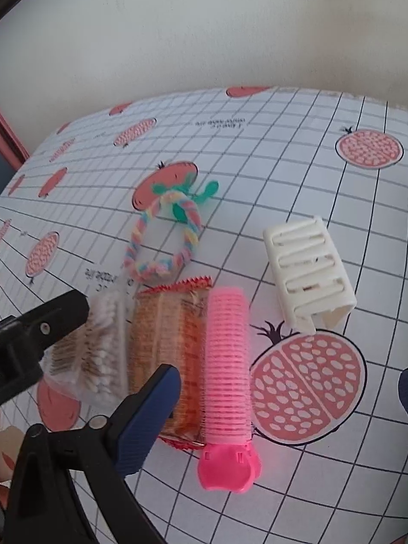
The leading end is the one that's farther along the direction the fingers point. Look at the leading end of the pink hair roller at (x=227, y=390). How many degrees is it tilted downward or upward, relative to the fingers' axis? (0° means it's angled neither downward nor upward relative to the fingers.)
up by 49 degrees

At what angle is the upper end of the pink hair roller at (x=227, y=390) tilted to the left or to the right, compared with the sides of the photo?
right by 1 degree

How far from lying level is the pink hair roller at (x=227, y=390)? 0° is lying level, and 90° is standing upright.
2 degrees

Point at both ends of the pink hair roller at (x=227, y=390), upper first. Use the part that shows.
(x=231, y=287) and (x=229, y=492)

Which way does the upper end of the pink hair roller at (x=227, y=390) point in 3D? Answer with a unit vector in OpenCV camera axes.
[0.12, -0.86, 0.49]

